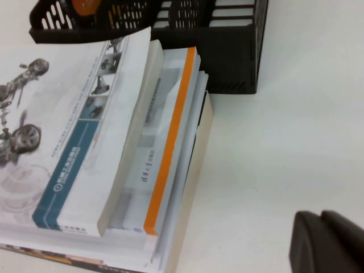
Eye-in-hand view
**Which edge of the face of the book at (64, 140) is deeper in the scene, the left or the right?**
left

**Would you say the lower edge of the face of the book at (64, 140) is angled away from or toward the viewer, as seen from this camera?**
toward

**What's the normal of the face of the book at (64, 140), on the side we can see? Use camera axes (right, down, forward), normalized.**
(-0.21, -0.56, -0.80)

